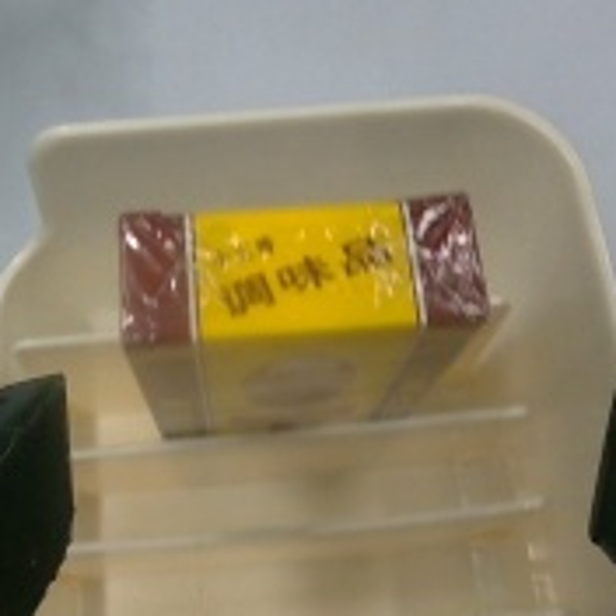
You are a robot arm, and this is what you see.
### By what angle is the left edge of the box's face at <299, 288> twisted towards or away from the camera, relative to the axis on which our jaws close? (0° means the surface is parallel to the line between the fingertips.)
1° towards.

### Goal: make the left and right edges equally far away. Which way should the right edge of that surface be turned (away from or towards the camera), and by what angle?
Turn it 5° towards the camera.

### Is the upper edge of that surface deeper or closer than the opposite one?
Deeper.

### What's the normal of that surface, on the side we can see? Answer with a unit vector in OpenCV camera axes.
x=0.09, y=-0.37, z=-0.93

